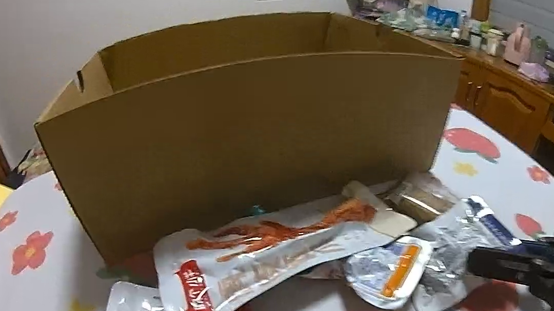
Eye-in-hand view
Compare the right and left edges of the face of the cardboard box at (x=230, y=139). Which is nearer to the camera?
the left edge
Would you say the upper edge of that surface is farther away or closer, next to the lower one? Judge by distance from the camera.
closer
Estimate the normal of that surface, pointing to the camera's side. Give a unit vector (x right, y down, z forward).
x=0.35, y=0.52, z=-0.78
